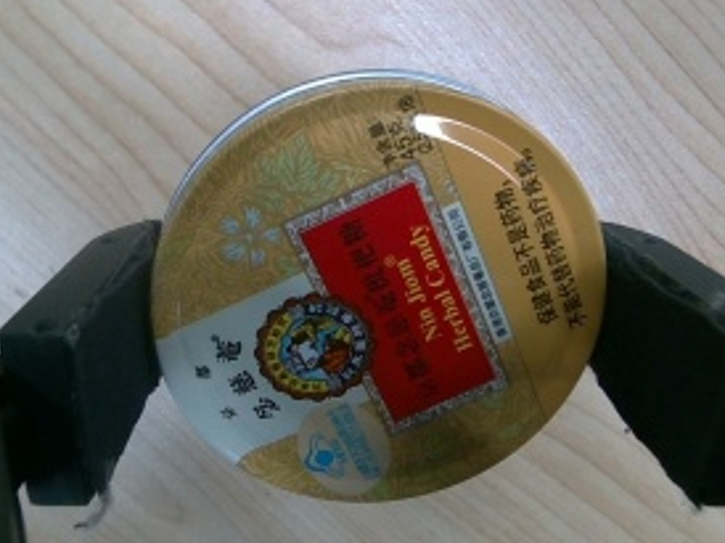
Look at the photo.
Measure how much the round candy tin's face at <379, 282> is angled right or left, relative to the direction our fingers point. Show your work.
Normal (right, down, forward): x=0.13, y=0.35, z=-0.93
Fingers: x=-0.07, y=-0.37, z=0.93
Result: 4° right
